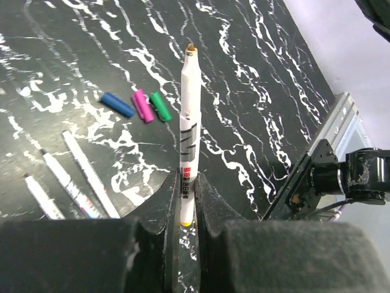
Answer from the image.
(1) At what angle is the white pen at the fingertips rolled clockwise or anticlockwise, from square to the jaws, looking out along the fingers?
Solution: clockwise by 2°
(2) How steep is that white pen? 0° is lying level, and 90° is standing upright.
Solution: 39°
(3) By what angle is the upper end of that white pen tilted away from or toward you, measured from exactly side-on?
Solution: toward by 39°
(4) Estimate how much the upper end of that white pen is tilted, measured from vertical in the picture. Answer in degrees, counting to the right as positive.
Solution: 2
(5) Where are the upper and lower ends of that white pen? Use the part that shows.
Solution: <193, 44> and <187, 226>
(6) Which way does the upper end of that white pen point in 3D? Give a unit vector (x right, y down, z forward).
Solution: (0.04, -0.81, -0.59)
